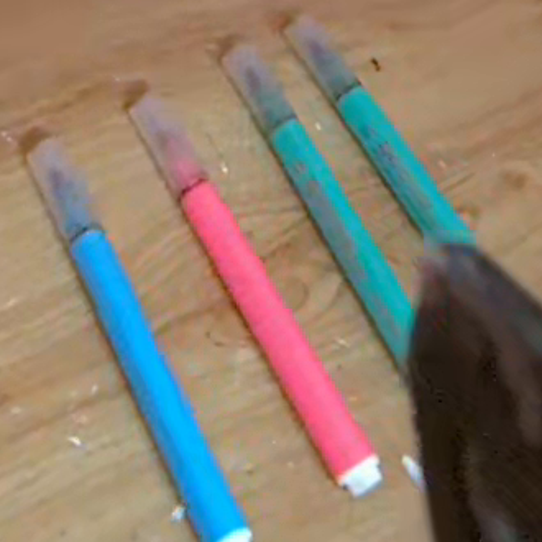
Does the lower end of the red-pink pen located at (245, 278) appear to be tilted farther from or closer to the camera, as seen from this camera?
closer
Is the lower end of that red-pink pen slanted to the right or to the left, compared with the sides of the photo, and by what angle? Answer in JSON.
{"direction": "right", "degrees": 30}
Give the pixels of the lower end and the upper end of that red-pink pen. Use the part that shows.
(368, 491) and (142, 99)
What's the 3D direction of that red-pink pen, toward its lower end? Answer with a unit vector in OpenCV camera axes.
[0.51, 0.83, -0.24]
